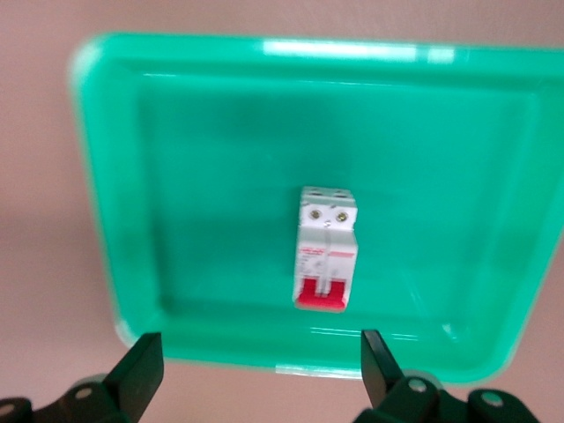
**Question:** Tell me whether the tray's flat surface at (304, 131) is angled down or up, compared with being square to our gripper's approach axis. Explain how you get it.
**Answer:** Normal (right, down, forward): (-0.07, 0.39, -0.92)
Fingers: (0.00, -0.11, 0.99)
Result: Down.

